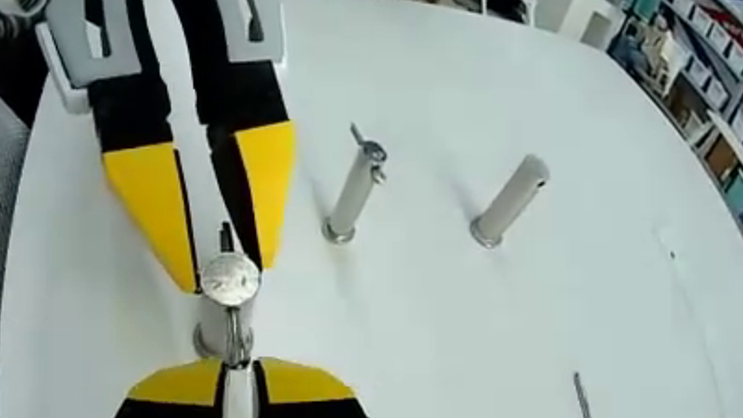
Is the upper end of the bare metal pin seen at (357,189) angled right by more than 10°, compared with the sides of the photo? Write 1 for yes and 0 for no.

1

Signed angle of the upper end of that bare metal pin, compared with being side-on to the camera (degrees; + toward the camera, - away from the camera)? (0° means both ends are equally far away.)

45

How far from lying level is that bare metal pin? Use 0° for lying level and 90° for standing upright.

90°.

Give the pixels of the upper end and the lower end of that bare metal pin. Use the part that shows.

(380,137) and (331,241)

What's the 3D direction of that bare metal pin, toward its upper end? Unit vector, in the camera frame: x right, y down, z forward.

[0.34, -0.62, -0.71]

